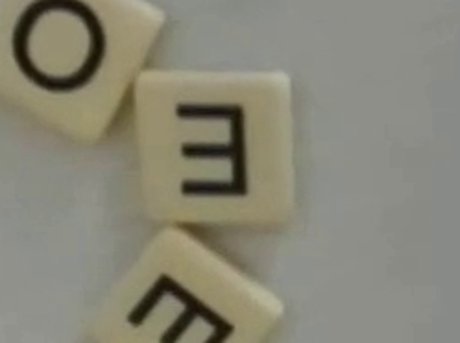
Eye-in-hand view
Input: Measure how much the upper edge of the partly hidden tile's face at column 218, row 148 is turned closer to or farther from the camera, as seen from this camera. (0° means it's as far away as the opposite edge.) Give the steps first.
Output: Normal (right, down, forward): (-0.20, 0.22, -0.95)
Result: Closer to the camera by 12°.
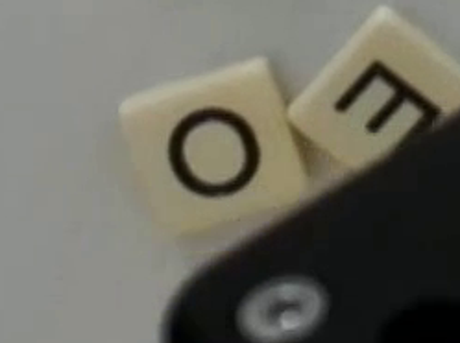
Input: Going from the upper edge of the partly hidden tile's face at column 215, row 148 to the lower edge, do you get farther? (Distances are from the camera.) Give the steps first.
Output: Normal (right, down, forward): (-0.14, 0.40, -0.90)
Result: Yes.
